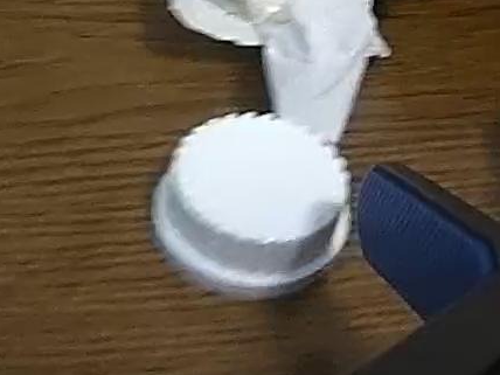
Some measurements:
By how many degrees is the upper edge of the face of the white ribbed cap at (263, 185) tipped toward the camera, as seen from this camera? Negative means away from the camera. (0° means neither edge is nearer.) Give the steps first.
Normal (right, down, forward): [0.18, -0.67, -0.72]
Result: -43

